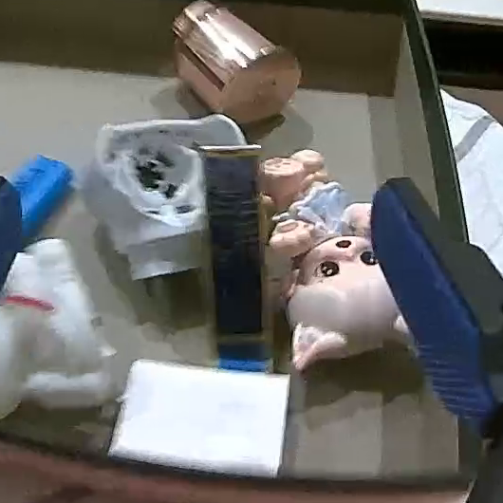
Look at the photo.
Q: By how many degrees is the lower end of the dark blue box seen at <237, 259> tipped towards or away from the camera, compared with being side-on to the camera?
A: 2° away.
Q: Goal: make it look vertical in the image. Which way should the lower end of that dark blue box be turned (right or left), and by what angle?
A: Turn it 3° left.
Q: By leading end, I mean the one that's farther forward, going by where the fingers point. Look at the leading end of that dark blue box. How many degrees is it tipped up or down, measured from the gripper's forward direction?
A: 55° up.
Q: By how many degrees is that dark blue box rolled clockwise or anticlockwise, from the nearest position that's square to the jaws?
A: 4° anticlockwise.
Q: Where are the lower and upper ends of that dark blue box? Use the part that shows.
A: <244, 374> and <230, 144>
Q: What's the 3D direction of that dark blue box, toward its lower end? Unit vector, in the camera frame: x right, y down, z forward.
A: [0.07, 1.00, 0.03]
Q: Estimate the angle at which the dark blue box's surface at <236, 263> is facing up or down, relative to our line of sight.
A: 3° down.
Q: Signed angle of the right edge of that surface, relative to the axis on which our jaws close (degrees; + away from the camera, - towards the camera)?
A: -4
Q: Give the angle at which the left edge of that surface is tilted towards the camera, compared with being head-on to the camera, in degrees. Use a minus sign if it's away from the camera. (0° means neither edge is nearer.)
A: 0
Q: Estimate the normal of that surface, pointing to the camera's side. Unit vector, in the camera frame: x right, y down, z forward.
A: [0.03, 0.03, -1.00]
